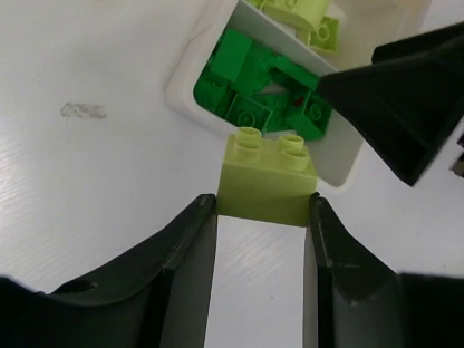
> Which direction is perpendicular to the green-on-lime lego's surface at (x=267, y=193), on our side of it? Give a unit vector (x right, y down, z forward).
(-0.03, 0.50, -0.87)
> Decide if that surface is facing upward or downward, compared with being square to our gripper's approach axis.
up
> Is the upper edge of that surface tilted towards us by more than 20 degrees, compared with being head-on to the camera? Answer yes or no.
yes
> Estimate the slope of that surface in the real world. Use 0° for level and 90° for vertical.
35 degrees
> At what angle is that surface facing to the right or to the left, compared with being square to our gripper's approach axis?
right by 3 degrees
